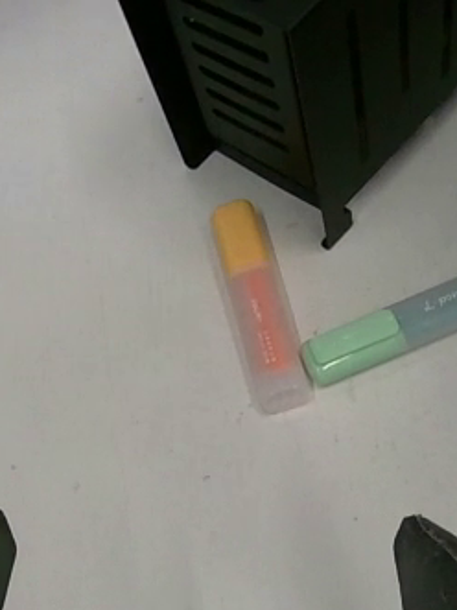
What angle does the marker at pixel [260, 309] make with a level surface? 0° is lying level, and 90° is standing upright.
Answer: 5°.
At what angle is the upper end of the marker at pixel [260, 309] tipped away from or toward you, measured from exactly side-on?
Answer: Away by 30°.
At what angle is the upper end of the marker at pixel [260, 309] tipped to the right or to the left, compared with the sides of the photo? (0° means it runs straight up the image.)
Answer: Left by 15°.
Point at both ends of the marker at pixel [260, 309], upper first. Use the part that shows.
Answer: [232, 203] and [288, 410]
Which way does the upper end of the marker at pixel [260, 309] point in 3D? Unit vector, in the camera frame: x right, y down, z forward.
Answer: (-0.22, -0.84, 0.50)
